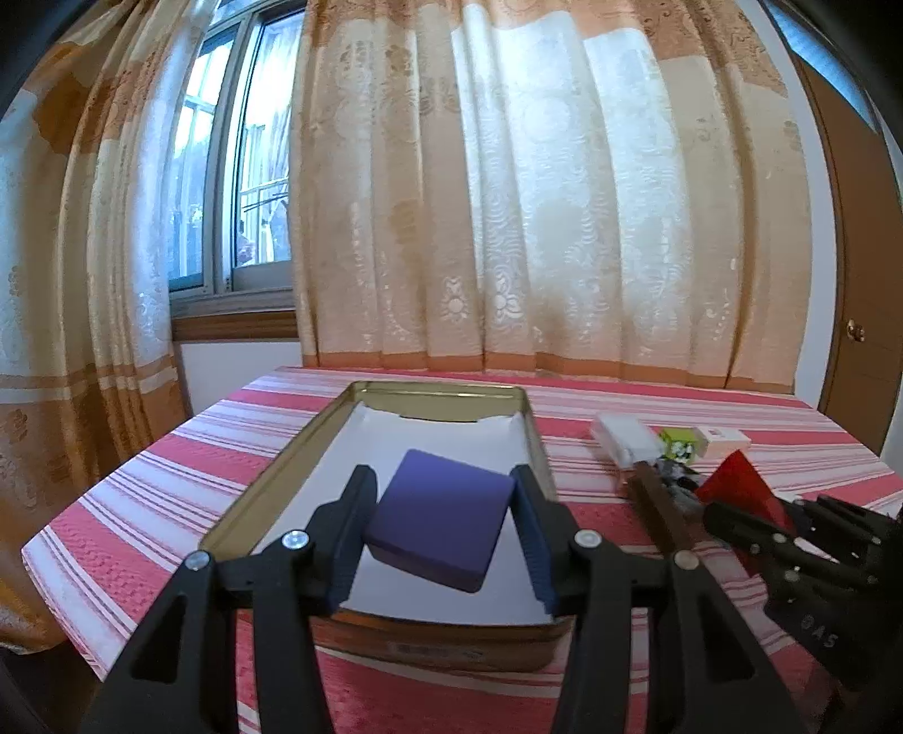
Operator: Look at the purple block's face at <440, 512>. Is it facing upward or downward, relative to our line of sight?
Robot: Up.
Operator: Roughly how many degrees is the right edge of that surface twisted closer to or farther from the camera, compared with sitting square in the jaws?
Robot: Closer by 2°.
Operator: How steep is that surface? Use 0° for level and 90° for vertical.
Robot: 21°.
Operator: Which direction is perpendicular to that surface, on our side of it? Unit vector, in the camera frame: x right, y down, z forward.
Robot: [-0.01, -0.79, -0.61]
